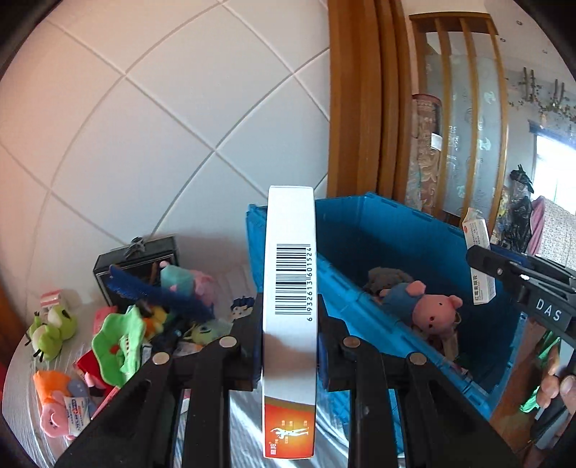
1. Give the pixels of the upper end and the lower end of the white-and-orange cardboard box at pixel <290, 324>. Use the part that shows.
<290, 186> and <288, 459>
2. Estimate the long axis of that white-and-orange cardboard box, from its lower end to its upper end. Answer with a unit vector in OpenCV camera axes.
(0.01, -0.92, 0.39)
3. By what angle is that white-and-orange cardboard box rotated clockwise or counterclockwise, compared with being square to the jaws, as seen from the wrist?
clockwise by 1°
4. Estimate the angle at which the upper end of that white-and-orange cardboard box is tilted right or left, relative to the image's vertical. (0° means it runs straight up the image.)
0°
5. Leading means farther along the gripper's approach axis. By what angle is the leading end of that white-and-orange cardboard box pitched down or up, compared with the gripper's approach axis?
up by 54°
